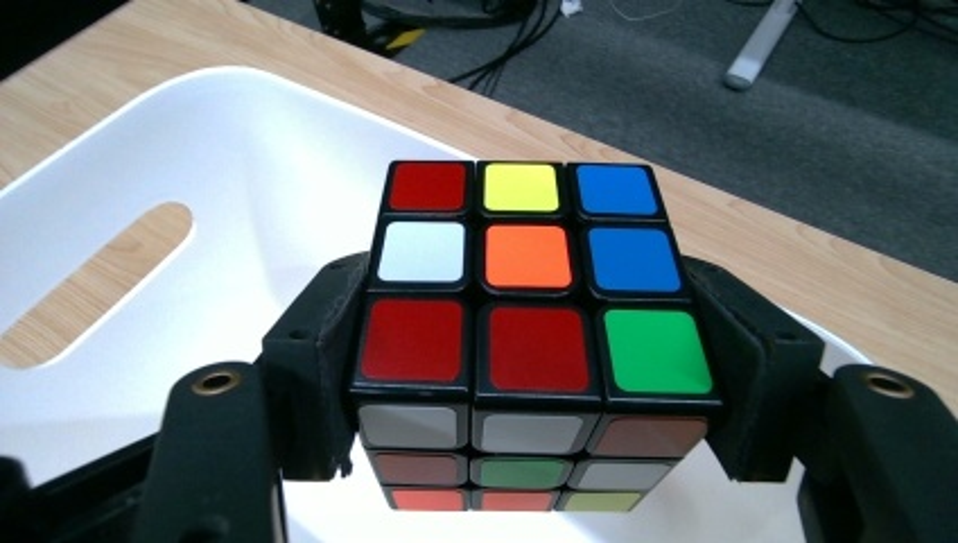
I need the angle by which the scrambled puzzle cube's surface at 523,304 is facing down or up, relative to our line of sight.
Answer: 34 deg up.
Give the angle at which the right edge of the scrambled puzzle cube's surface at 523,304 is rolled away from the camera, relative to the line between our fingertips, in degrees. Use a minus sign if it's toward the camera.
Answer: 0
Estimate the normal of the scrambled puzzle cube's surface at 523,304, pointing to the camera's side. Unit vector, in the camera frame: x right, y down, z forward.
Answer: [0.02, -0.61, -0.80]
